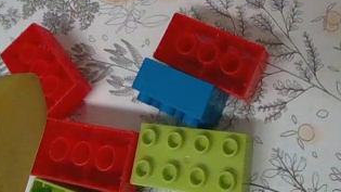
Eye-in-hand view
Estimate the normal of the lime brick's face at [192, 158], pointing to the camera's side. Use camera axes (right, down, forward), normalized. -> [-0.37, -0.16, -0.91]
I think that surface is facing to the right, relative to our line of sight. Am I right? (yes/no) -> no
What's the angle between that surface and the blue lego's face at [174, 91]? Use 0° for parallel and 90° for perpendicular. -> 0 deg
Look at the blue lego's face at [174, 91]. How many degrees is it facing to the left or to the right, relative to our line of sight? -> left by 22 deg
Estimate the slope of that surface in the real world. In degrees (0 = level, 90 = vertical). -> 1 deg
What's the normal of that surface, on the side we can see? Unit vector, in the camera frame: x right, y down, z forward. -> [-0.37, -0.17, -0.91]
